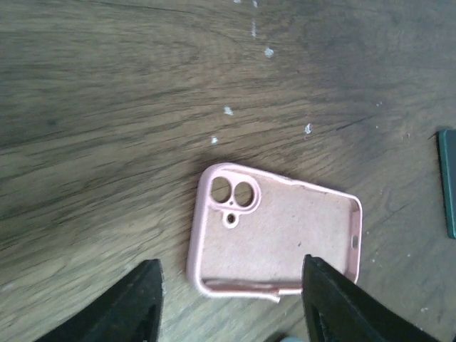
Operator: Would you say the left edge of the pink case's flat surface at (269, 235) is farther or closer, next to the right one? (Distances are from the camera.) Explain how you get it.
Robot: Normal (right, down, forward): x=0.55, y=-0.06, z=-0.83
Result: closer
